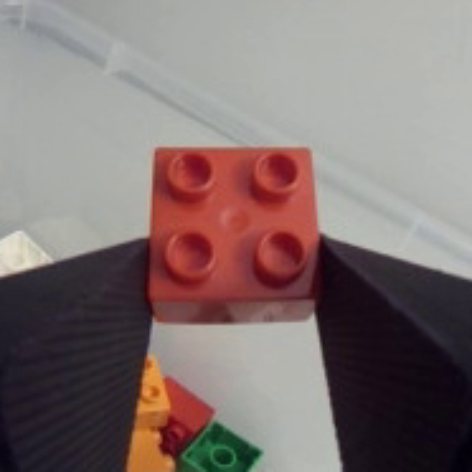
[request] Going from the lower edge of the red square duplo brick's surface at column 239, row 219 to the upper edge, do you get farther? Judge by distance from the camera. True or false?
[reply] true
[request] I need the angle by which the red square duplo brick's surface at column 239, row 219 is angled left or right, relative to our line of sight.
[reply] 1° left
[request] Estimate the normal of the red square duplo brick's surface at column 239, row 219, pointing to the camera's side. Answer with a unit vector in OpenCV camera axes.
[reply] x=-0.03, y=-0.25, z=-0.97
